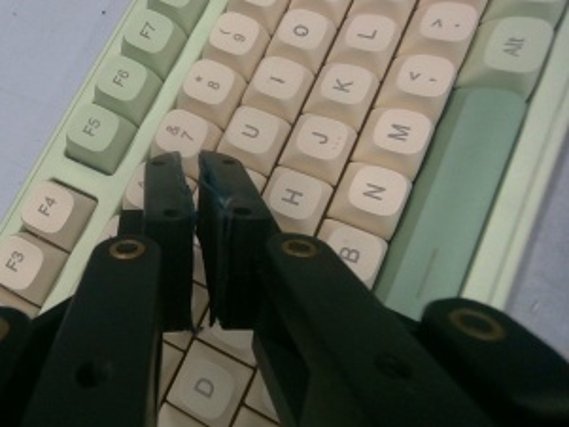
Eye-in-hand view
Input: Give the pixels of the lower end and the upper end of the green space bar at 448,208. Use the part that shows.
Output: 407,316 and 493,88
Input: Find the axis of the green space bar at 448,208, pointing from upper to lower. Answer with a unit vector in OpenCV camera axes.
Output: x=-0.38, y=0.88, z=-0.28
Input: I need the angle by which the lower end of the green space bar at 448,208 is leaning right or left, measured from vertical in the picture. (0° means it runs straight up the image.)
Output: 21 degrees left
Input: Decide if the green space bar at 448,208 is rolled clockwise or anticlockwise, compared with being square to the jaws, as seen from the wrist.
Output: Clockwise
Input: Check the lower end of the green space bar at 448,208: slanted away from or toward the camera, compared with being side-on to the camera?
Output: Toward the camera
